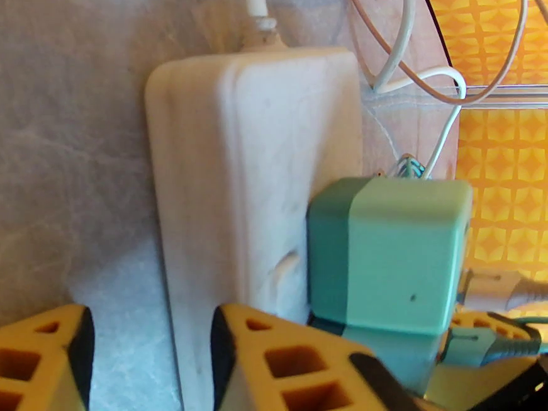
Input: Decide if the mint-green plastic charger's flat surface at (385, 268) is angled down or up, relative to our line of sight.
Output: Down.
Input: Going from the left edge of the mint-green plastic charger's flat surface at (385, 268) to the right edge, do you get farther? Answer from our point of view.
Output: No.
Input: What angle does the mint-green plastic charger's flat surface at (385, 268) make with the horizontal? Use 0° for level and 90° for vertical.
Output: 82 degrees.
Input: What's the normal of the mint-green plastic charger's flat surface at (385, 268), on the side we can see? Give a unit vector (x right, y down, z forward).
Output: (-0.40, 0.42, -0.81)
